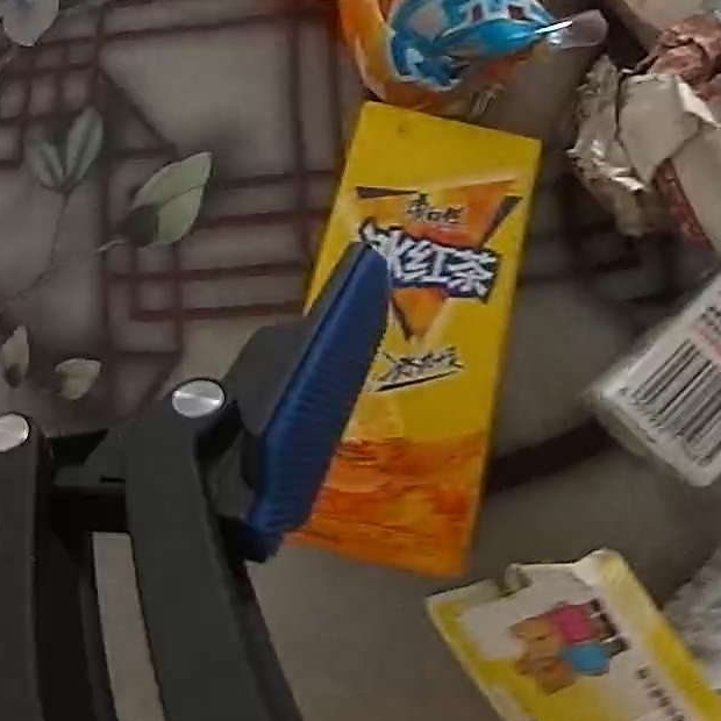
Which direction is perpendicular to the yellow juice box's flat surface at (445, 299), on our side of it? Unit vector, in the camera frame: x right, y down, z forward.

(-0.13, -0.07, -0.99)

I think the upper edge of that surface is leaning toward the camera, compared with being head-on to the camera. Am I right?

no

